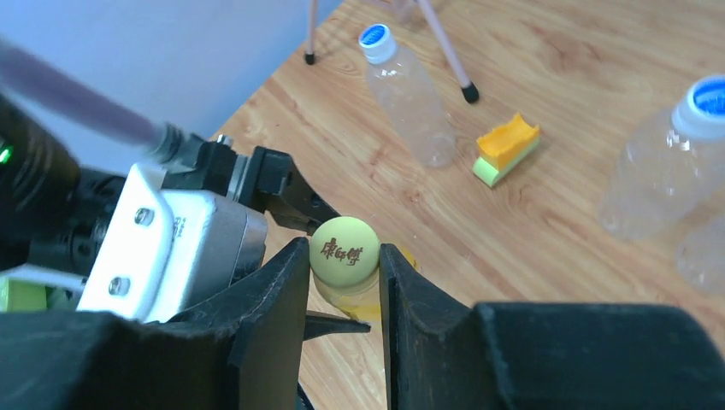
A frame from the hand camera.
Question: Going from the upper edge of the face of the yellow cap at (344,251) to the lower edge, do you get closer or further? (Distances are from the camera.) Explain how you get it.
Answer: Normal (right, down, forward): (-0.01, -0.35, -0.94)
Result: closer

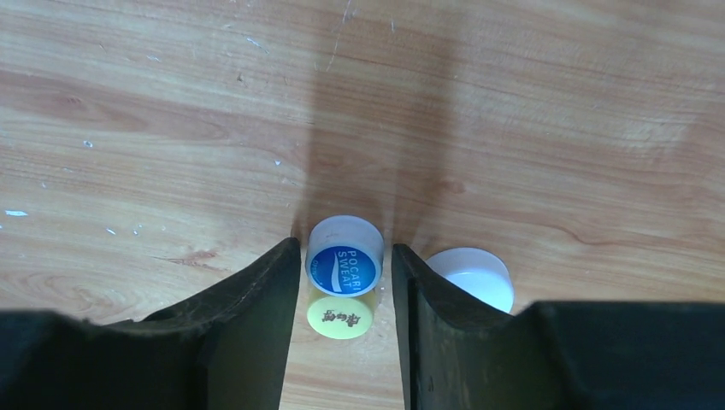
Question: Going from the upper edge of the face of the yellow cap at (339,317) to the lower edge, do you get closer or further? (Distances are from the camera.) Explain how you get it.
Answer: Normal (right, down, forward): (0.00, 0.53, -0.85)
Result: further

